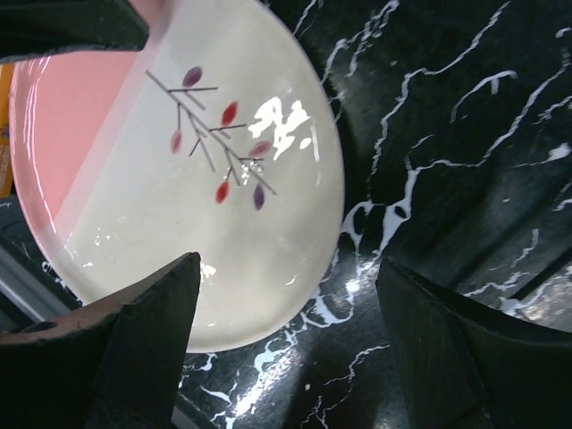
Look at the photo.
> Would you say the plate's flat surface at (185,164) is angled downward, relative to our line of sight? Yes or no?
yes
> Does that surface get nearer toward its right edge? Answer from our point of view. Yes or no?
yes
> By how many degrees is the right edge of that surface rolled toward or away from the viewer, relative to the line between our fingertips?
toward by 18°
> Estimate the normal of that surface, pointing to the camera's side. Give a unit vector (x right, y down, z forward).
(-0.33, 0.26, -0.91)
